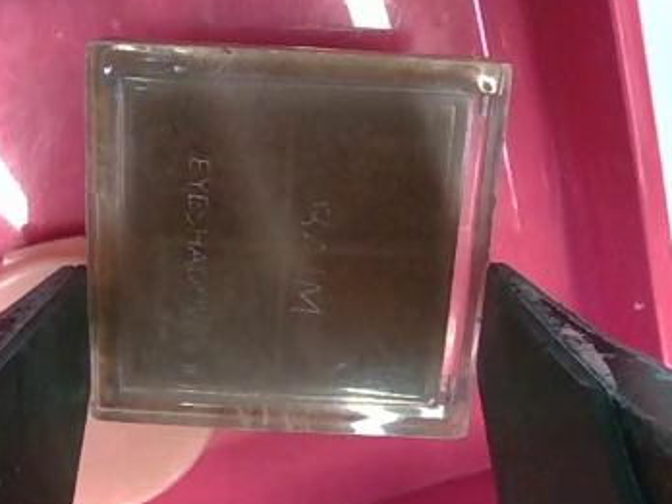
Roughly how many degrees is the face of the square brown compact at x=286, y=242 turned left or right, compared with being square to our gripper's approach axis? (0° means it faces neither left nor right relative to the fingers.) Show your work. Normal (right, down, forward): [0.06, 0.32, -0.94]
Fingers: [-0.03, -0.82, 0.57]
Result: right by 1 degree
